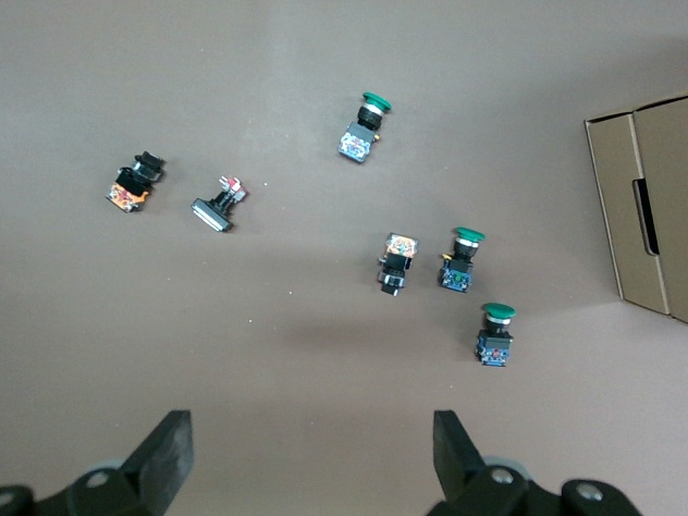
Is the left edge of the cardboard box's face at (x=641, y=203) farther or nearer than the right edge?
Farther

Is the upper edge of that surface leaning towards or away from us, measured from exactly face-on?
Towards

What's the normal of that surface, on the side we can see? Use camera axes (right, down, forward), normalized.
x=-0.96, y=0.28, z=0.05

